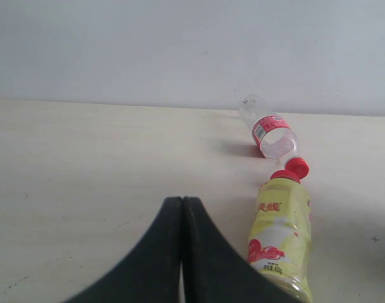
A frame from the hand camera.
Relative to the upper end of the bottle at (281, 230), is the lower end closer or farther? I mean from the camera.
closer
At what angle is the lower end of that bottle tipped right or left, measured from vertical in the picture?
3 degrees left
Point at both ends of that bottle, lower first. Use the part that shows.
(278, 298) and (284, 170)
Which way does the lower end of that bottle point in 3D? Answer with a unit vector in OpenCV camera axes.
x=-0.28, y=0.49, z=-0.83
